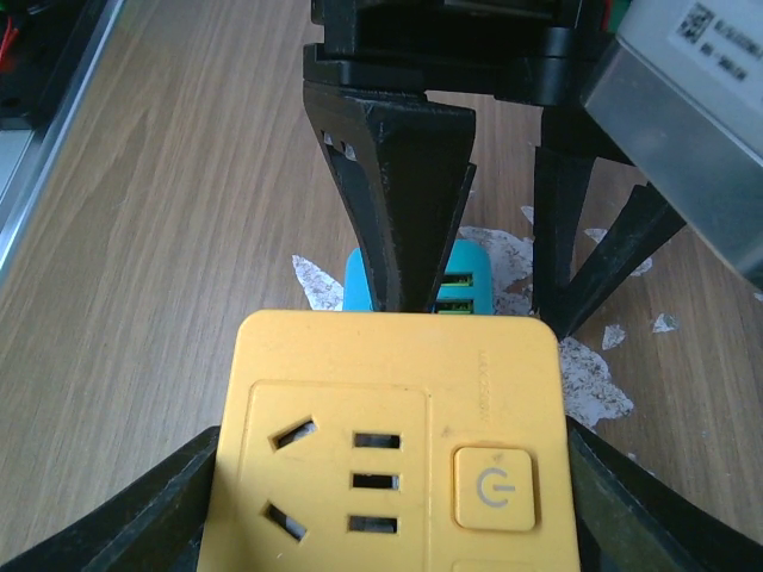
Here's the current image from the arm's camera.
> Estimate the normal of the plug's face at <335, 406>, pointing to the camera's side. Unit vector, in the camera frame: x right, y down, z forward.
[-0.03, -0.37, -0.93]
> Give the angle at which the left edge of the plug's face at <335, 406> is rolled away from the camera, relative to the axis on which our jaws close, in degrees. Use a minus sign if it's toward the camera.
1
